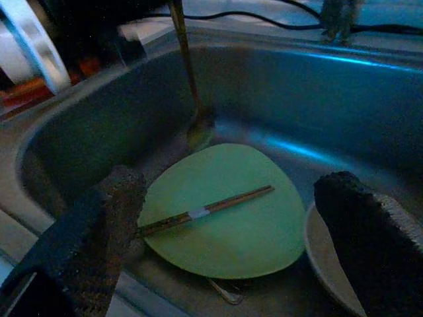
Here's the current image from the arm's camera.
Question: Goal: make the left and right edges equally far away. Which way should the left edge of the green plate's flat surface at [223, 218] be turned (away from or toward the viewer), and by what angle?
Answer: 0°

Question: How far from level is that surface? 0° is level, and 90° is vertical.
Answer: 1°

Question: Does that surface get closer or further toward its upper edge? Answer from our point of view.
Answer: further

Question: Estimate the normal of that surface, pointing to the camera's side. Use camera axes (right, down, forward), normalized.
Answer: (-0.03, -0.71, -0.71)

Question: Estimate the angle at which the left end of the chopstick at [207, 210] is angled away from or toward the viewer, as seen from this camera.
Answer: 14° toward

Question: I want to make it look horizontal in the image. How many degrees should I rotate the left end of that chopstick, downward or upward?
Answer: turn it 19° up

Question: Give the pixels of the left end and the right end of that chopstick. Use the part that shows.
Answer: [138, 233] and [273, 187]

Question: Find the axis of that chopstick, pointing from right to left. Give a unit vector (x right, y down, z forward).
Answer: (-0.92, 0.26, -0.29)

